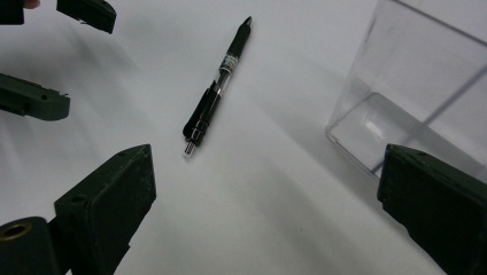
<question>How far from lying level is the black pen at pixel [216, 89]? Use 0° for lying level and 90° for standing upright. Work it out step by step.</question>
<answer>Ends: upper [252, 18]; lower [182, 155]
Axis, lower to upper (right, down, forward): [0.34, -0.84, 0.42]
Up: [-0.07, -0.48, -0.87]
Result: 1°</answer>
